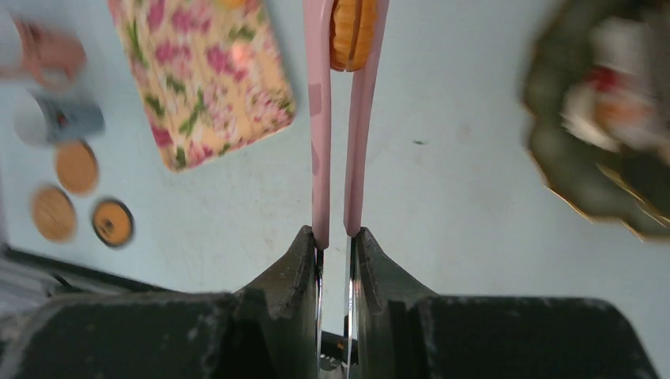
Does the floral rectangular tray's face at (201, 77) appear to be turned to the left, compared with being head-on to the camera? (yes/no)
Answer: yes
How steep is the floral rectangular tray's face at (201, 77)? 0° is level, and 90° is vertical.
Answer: 0 degrees
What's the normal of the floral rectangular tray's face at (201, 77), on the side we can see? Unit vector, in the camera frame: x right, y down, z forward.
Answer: (-0.33, 0.16, -0.93)
